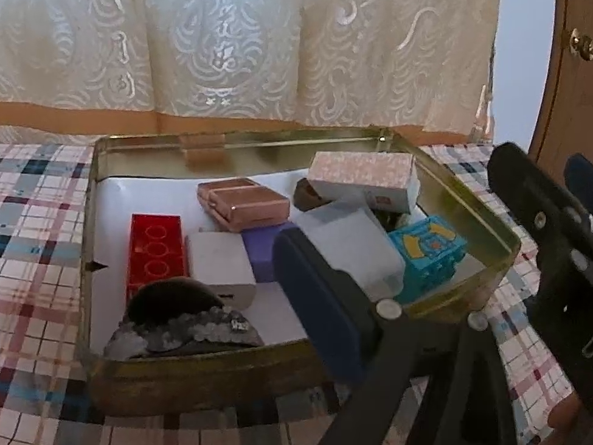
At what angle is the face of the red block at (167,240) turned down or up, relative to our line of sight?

47° up

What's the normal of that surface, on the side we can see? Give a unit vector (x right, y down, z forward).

x=0.23, y=-0.77, z=-0.60

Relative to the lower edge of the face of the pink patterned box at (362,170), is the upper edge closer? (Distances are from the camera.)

no

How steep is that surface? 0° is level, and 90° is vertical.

42°

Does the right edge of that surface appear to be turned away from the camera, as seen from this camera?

no

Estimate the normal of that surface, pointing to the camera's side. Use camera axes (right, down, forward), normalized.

x=-0.34, y=-0.42, z=-0.84

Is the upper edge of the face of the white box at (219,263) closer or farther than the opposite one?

farther

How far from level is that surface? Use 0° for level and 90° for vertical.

2°

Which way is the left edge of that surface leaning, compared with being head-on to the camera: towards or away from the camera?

towards

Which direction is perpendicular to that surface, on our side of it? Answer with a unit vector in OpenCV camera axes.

x=0.26, y=-0.79, z=-0.56

